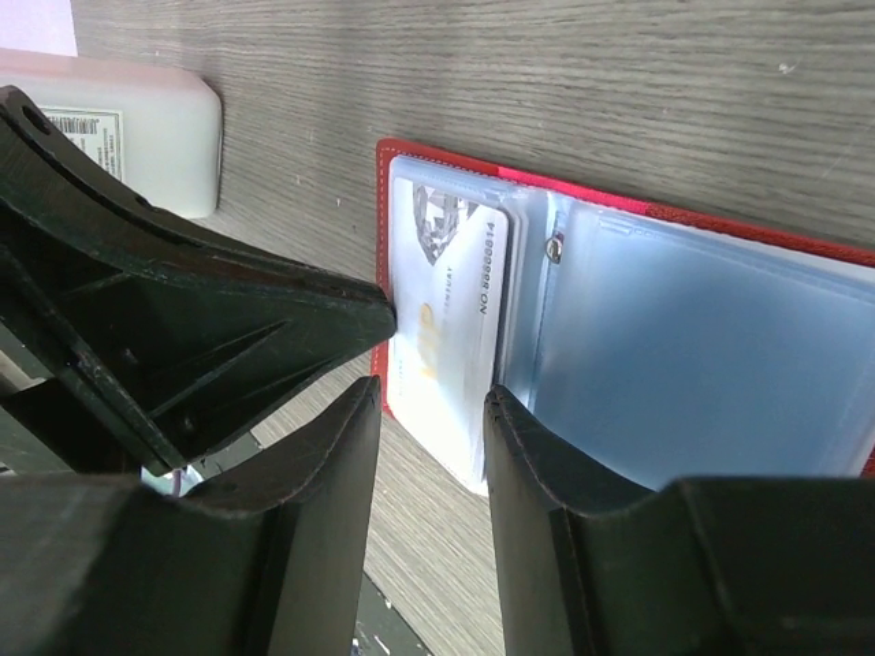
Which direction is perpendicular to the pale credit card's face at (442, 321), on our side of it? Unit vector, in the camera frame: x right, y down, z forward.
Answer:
(-0.81, 0.24, -0.54)
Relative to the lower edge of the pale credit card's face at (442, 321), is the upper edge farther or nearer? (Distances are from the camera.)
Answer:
nearer
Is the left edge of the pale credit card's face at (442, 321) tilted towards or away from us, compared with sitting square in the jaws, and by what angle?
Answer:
54° away
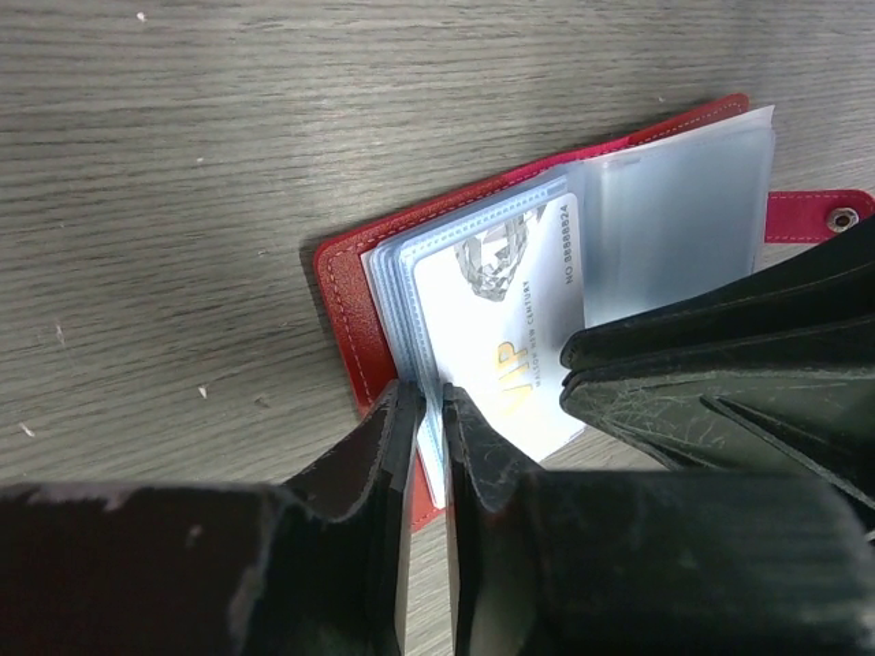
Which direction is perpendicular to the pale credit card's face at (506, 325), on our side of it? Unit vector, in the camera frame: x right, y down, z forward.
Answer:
(0.52, 0.33, -0.79)
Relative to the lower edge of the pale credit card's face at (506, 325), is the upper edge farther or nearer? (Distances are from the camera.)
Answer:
nearer
